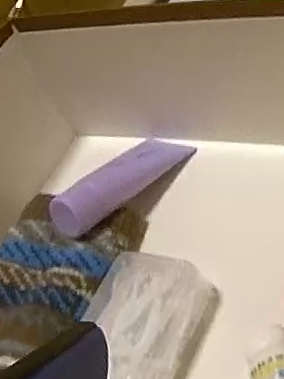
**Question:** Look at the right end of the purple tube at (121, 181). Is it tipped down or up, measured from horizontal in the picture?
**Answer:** up

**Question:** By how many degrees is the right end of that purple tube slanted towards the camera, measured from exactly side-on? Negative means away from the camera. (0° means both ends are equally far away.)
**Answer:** -37

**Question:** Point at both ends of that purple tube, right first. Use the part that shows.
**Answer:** (189, 138) and (53, 224)

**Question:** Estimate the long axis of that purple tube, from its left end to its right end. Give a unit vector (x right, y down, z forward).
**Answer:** (0.66, -0.44, 0.61)

